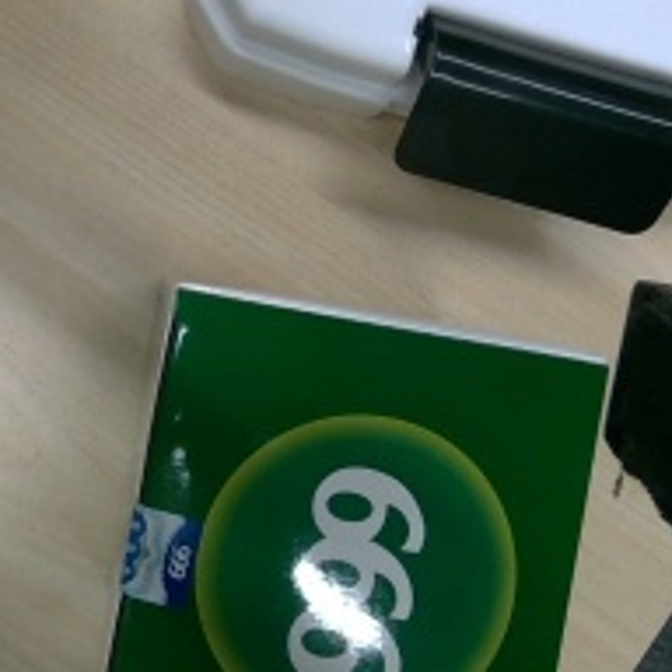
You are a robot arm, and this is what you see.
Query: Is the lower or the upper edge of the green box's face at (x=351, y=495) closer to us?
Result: upper
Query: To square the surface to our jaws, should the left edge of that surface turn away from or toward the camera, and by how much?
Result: turn it away from the camera by 1°
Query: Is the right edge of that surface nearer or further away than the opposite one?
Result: further away
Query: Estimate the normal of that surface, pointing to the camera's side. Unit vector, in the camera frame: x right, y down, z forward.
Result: (0.23, 0.10, -0.97)
